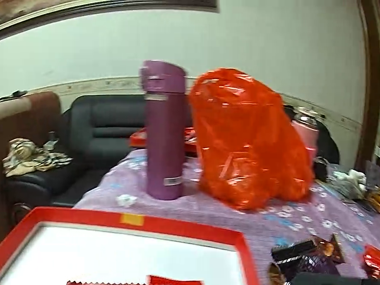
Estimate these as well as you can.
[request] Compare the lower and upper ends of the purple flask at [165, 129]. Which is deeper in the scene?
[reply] the lower end
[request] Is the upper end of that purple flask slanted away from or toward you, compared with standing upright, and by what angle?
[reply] 0°
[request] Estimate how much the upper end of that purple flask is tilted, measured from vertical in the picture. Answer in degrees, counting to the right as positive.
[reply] 0
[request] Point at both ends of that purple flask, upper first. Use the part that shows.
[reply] [164, 60] and [164, 199]
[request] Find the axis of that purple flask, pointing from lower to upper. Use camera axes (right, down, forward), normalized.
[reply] (0.08, -0.97, -0.22)
